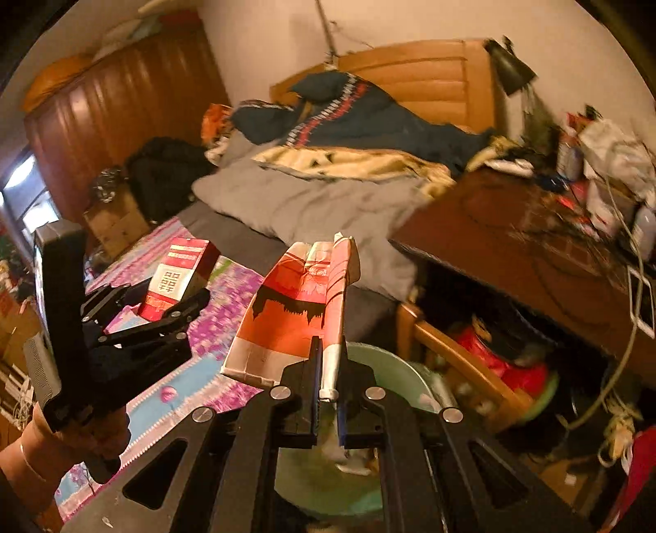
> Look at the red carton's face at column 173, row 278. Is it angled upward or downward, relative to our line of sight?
Up.
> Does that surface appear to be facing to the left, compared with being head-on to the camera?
Yes.
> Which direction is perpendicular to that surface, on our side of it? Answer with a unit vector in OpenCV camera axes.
[-0.17, -0.50, -0.85]
